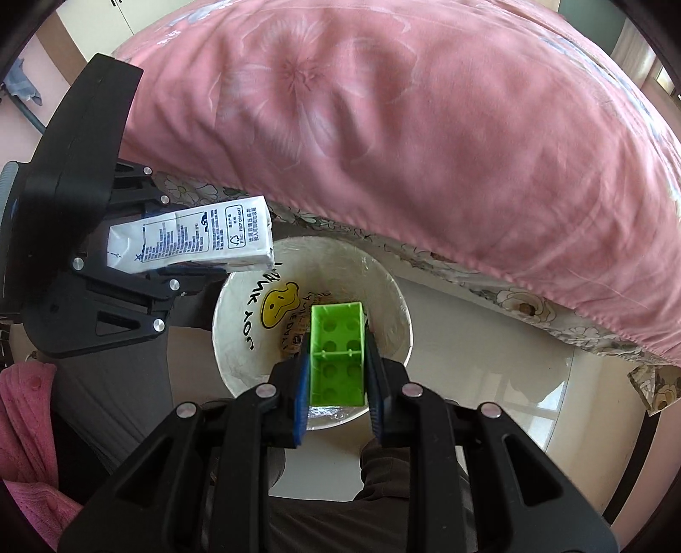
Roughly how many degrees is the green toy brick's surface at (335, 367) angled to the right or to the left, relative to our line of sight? 11 degrees left.
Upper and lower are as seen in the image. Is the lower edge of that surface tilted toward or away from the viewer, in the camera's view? Toward.
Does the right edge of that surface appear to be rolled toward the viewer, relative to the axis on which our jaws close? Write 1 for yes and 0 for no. 1
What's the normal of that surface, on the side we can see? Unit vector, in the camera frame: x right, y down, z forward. [-0.17, -0.46, -0.87]
